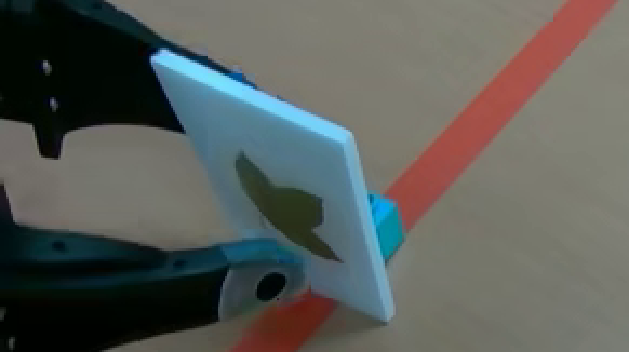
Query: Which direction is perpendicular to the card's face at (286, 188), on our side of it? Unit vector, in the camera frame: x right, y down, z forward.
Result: (-0.55, 0.68, -0.49)
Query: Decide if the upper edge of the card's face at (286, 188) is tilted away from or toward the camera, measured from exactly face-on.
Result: Toward the camera
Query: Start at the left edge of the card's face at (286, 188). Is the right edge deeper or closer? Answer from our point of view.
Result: Closer
